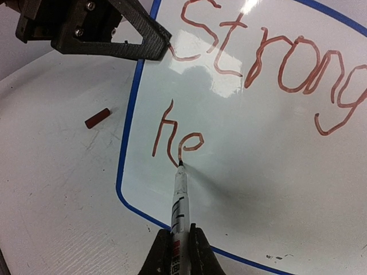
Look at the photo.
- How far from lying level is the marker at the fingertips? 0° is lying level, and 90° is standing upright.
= 29°
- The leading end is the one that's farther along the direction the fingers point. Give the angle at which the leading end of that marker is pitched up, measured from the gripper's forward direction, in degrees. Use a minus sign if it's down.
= -2
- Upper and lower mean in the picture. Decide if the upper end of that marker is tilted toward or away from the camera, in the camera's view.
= away from the camera
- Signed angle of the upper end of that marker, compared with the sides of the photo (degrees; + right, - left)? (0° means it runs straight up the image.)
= 1
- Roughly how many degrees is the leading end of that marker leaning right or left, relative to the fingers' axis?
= right by 1°
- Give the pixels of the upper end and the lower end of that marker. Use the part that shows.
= column 180, row 160 and column 179, row 274
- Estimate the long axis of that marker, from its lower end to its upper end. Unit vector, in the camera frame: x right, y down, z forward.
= x=-0.01, y=-0.41, z=0.91
